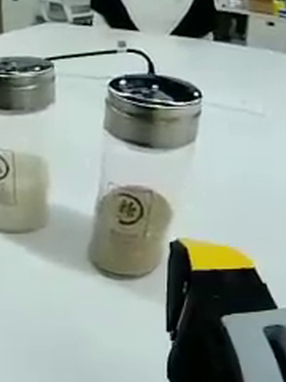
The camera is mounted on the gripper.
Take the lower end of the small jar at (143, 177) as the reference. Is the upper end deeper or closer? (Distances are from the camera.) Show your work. Ends: upper (155, 75); lower (121, 276)
Axis, lower to upper (right, down, forward): [0.13, -0.82, -0.56]
Result: Closer.
